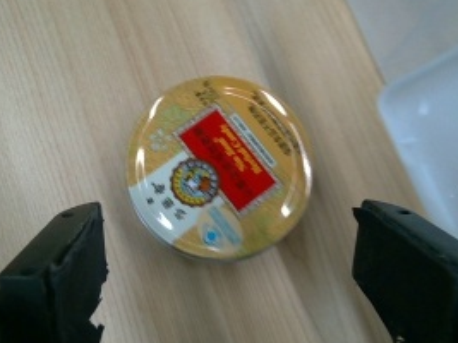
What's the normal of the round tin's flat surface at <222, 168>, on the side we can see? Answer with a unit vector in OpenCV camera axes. x=0.10, y=-0.25, z=-0.96
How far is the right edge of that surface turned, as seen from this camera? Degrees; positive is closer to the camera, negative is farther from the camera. -5
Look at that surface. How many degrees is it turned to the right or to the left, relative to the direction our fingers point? 1° right
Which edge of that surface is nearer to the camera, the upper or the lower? lower
